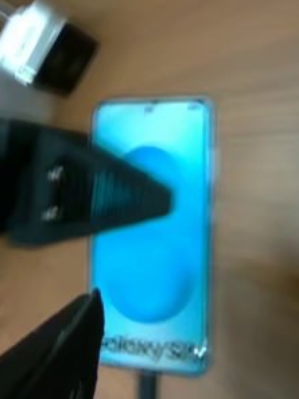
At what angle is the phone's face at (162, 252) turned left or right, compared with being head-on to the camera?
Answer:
left by 23°
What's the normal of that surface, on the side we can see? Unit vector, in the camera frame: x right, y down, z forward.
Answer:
[-0.42, 0.01, -0.91]
